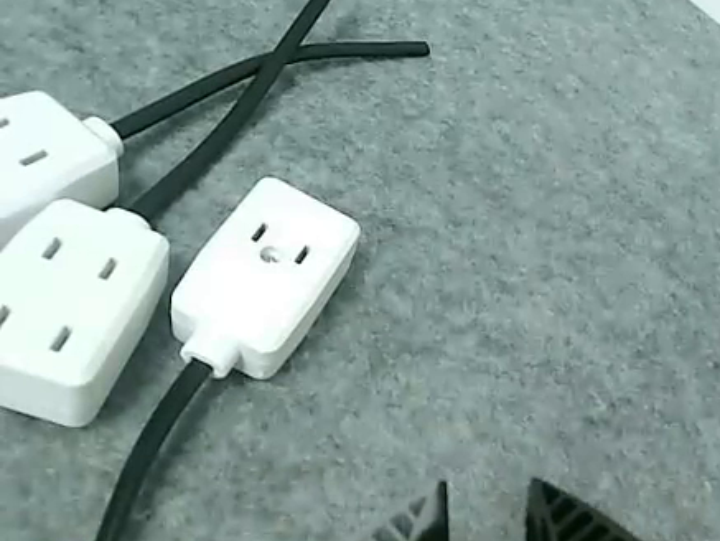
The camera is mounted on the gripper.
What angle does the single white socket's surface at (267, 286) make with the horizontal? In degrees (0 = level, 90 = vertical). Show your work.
Normal (right, down, forward): (0.20, -0.54, -0.82)
Up: (0.21, -0.57, -0.79)
Result: 2 deg
